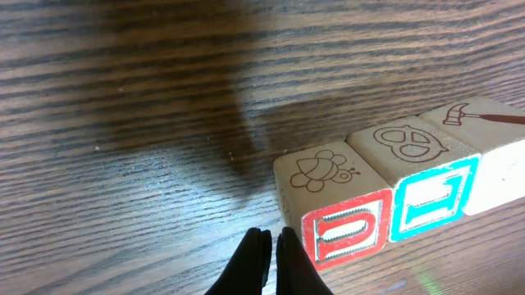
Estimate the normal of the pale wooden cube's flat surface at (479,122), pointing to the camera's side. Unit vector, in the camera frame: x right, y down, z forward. [-0.19, -0.81, -0.55]
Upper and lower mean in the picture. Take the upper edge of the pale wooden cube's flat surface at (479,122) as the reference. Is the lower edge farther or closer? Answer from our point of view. closer
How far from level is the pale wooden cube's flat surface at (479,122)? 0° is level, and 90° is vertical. 89°
